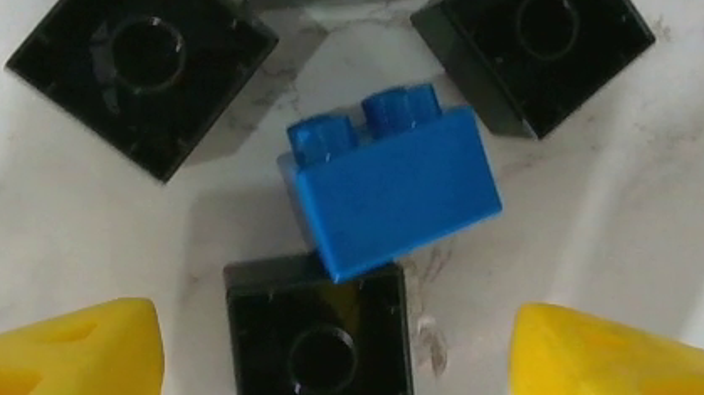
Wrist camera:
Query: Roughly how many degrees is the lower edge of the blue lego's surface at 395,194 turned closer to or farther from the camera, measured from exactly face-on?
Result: farther from the camera by 6°
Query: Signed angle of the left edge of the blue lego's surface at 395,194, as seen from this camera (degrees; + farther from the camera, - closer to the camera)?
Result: -16
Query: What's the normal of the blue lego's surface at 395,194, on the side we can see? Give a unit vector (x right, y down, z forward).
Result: (0.21, 0.11, -0.97)
